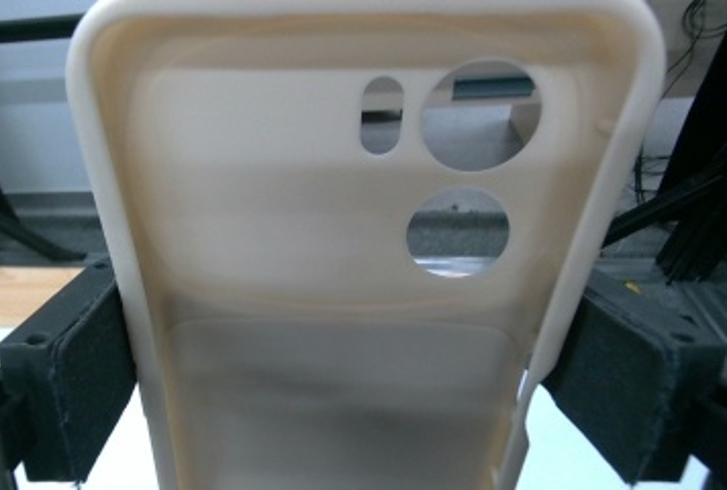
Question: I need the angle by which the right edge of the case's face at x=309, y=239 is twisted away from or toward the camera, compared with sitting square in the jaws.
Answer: Toward the camera by 2°

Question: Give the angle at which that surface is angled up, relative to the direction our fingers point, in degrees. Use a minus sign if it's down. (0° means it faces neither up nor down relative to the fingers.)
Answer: -8

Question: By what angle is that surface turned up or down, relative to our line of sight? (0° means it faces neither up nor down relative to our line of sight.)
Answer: Down by 25°

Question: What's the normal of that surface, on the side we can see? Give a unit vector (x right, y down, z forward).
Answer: x=0.11, y=0.43, z=-0.89

